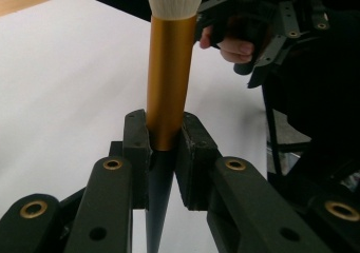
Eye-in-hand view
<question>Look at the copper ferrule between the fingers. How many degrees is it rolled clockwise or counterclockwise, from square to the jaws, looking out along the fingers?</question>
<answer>CW by 3 degrees</answer>
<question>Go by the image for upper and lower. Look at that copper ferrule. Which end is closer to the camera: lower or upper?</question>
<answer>upper</answer>
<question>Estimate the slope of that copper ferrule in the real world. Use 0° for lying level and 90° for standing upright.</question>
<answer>68 degrees</answer>
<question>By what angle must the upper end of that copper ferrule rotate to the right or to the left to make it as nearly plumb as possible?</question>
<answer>turn it right by 16 degrees</answer>
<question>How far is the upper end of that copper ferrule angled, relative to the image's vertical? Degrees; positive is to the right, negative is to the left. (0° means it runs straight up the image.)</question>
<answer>6</answer>
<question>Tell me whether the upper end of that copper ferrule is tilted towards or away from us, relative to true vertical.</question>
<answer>away</answer>
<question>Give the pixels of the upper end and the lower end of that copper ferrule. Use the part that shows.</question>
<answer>(175, 15) and (160, 149)</answer>
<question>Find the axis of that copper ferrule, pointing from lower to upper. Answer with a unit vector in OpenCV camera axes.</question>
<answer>x=0.13, y=-0.89, z=-0.44</answer>
